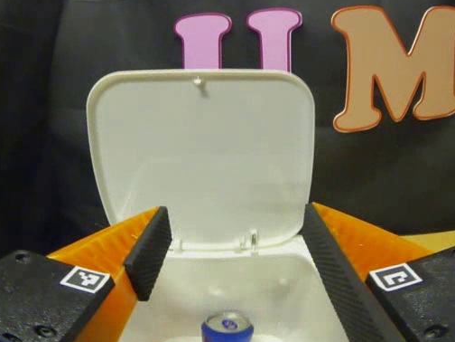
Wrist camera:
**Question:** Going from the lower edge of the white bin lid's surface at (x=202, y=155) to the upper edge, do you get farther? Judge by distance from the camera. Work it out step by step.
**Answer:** Normal (right, down, forward): x=0.02, y=0.41, z=-0.91
Result: No

